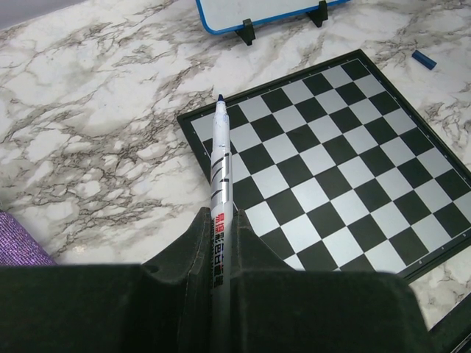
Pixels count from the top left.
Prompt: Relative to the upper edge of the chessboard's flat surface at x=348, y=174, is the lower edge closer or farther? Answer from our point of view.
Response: Closer.

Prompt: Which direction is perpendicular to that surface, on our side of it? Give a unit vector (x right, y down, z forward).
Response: x=0.04, y=-0.41, z=-0.91

